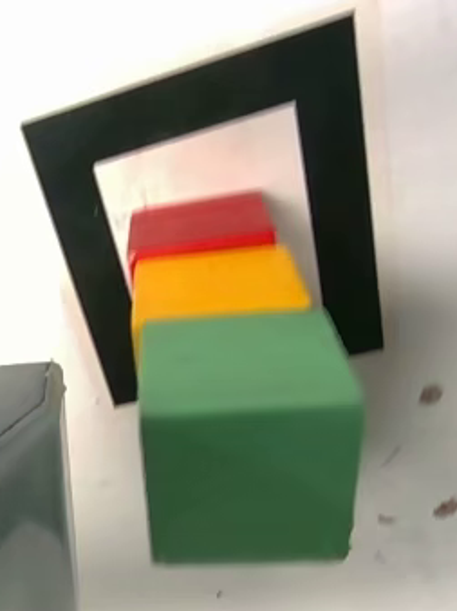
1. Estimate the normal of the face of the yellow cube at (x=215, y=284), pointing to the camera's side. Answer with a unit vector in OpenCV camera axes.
(-0.06, -0.91, -0.42)
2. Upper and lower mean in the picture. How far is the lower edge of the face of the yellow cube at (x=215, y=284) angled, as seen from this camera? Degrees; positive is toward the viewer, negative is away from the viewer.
67
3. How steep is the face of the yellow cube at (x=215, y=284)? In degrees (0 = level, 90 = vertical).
90°
